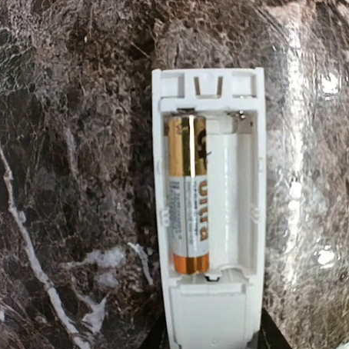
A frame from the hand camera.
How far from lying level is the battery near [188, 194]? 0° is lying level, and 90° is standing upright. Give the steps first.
Ends: upper [186, 113]; lower [192, 274]
Axis, lower to upper (right, down, forward): (-0.04, -1.00, -0.04)
Up: (-0.06, 0.08, -0.99)
Result: 3°
